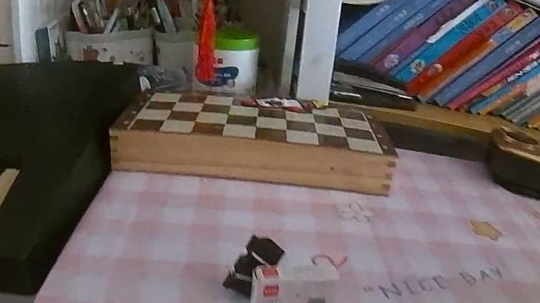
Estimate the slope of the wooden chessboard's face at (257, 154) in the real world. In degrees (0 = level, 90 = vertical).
83 degrees

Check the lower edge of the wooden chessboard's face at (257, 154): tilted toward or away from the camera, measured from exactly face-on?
Away

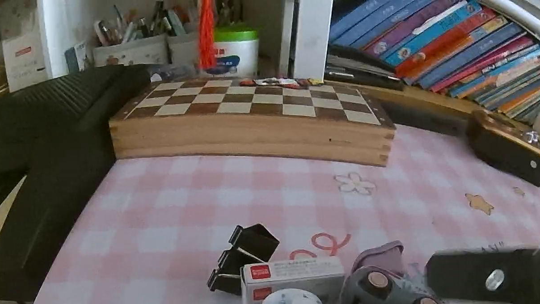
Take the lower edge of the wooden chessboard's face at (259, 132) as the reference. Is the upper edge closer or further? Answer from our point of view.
Closer

